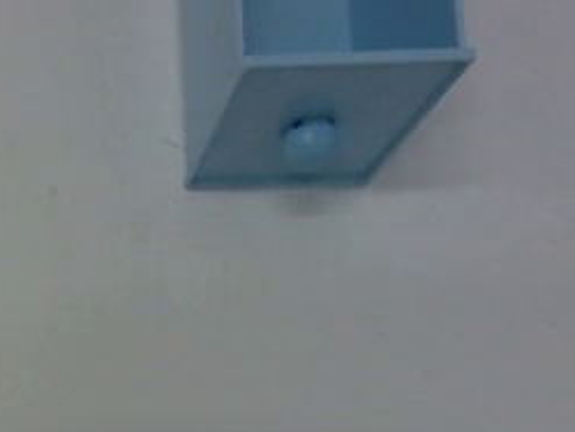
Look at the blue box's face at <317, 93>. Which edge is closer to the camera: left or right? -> The left edge.
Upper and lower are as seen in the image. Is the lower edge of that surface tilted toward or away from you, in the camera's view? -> Away from me.
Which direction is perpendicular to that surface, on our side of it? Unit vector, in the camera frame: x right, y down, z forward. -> (0.13, 0.87, -0.48)
